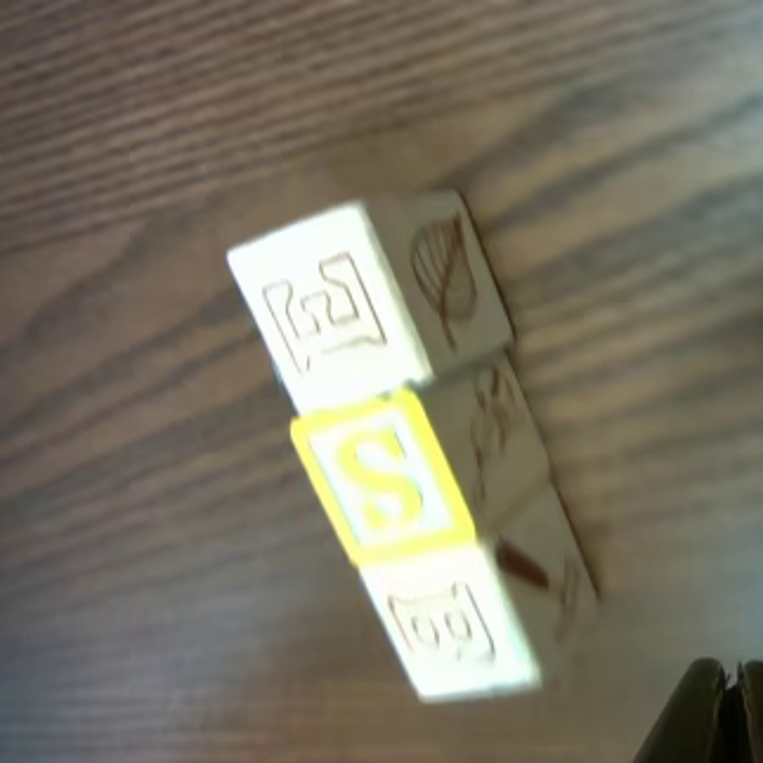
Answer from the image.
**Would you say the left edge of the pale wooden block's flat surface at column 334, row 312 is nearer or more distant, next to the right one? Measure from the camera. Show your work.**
Normal (right, down, forward): (-0.58, 0.28, -0.77)
Result: more distant

